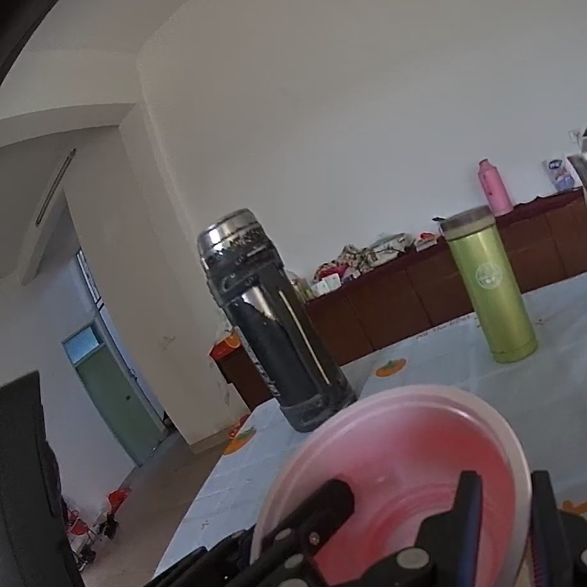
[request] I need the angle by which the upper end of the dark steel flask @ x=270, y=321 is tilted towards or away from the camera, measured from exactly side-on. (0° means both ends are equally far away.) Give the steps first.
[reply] Ends: upper x=224, y=217; lower x=325, y=420
Axis, lower to upper (right, down, forward): [-0.46, -0.89, -0.02]
Result: 3° towards the camera
